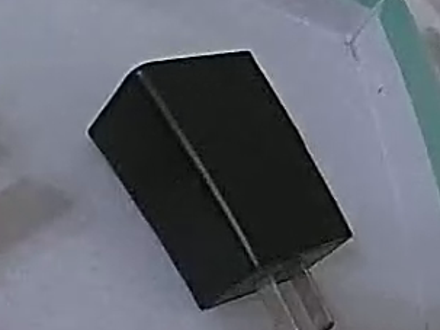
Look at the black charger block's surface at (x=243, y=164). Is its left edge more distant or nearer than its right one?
Nearer.
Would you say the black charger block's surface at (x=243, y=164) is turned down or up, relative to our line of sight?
Up.
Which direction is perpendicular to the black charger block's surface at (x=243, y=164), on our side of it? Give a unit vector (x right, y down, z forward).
[0.57, -0.47, -0.67]
